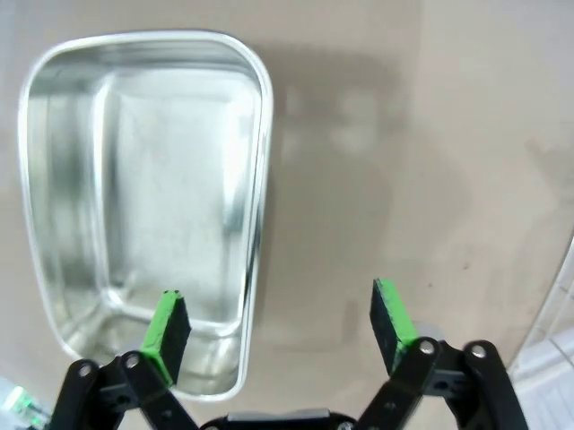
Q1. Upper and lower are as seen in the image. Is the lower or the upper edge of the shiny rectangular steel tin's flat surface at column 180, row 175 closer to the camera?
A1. Upper.

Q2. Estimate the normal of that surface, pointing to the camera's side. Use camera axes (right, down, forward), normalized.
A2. x=-0.07, y=0.31, z=-0.95

